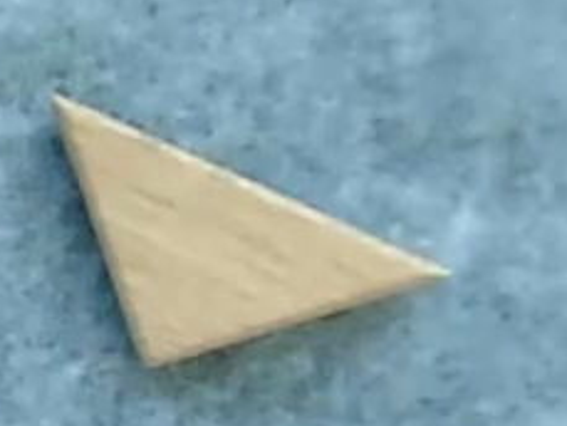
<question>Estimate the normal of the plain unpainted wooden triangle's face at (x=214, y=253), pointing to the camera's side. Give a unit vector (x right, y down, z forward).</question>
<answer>(0.15, -0.19, -0.97)</answer>
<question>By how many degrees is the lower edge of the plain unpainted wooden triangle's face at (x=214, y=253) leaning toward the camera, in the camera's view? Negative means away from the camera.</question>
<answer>9</answer>
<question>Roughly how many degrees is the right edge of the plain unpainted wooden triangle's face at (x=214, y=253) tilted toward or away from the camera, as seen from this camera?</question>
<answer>6° away</answer>
